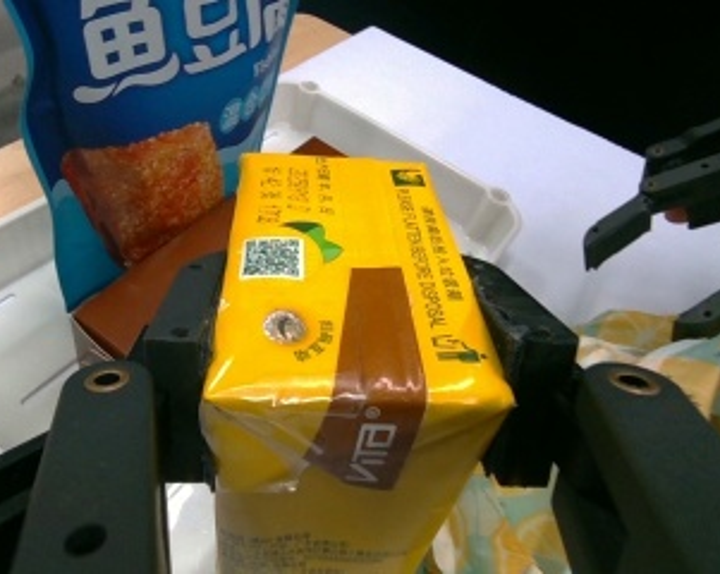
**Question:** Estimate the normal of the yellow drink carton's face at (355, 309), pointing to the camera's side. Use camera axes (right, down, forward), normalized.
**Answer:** x=0.17, y=-0.70, z=-0.69

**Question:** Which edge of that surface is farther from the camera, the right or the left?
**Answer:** the right edge

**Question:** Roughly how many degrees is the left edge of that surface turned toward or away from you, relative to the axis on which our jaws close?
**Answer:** toward me by 4°

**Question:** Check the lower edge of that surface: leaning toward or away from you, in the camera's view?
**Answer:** toward me

